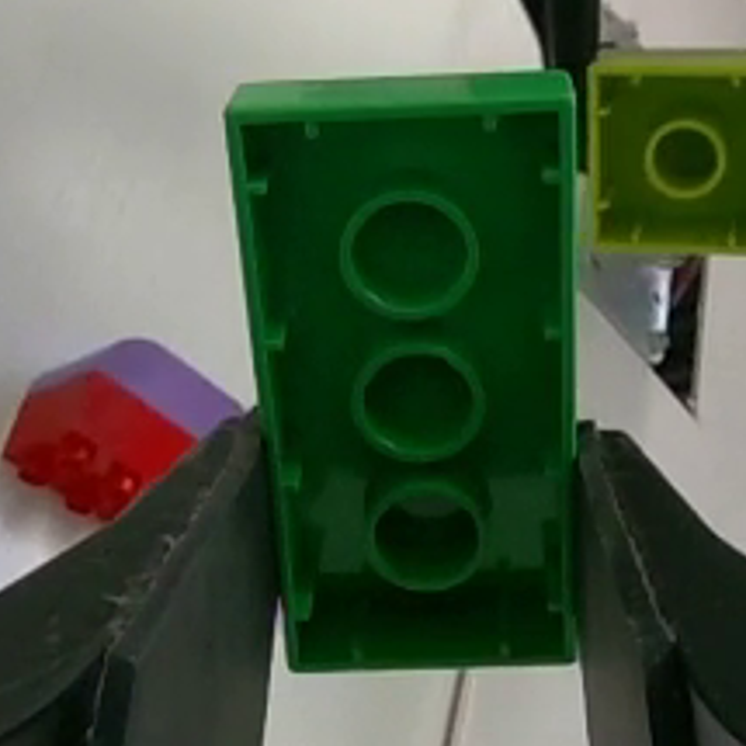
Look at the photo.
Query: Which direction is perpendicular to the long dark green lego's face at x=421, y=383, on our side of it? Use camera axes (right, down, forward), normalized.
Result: x=-0.10, y=0.41, z=-0.90
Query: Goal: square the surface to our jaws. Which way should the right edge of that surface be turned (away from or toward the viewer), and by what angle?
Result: turn it away from the viewer by 2 degrees
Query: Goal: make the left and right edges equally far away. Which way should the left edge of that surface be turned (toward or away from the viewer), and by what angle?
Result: turn it toward the viewer by 4 degrees
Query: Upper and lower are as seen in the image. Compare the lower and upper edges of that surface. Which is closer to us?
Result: upper
